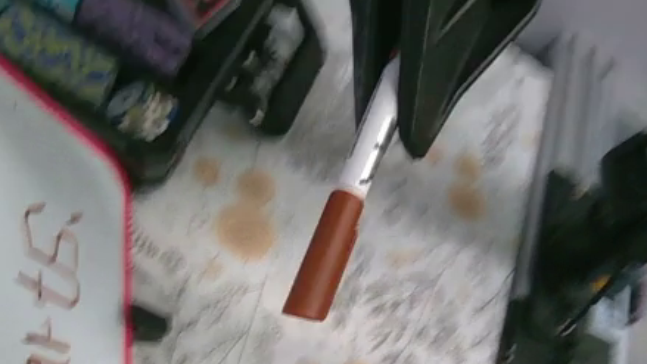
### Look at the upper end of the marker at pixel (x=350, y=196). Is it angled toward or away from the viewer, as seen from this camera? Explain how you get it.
Ends: upper (x=401, y=61); lower (x=303, y=320)
Axis, lower to upper (right, down, forward): [0.34, -0.83, 0.44]
Result: Away

